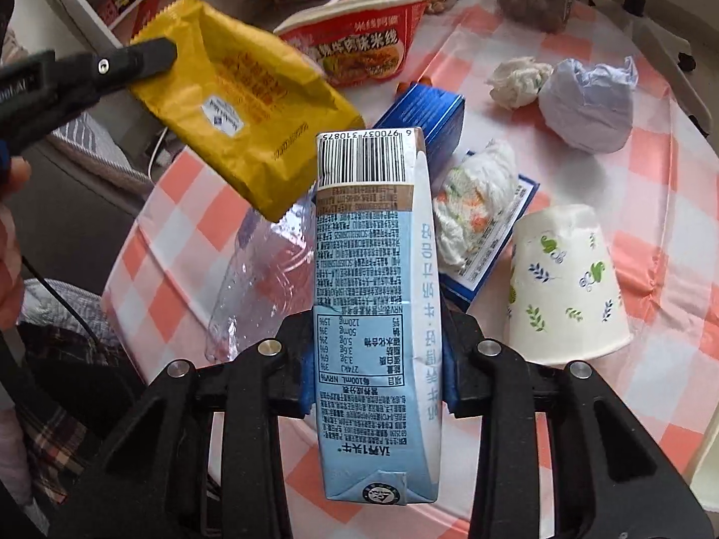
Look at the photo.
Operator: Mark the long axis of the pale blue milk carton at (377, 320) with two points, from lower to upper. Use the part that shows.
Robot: (384, 506) and (373, 128)
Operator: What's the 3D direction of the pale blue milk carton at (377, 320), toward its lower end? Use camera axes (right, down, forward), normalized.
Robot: (0.02, 0.99, -0.10)
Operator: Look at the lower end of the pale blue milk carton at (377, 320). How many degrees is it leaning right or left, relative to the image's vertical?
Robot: 2 deg right
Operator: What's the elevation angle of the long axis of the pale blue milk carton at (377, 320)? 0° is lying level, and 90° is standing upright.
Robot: 10 deg
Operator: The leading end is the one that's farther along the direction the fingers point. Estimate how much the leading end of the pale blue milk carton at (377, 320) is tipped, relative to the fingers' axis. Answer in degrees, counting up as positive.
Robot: 59
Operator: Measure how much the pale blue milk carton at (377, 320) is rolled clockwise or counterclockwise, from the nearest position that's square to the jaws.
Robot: 2 deg counterclockwise
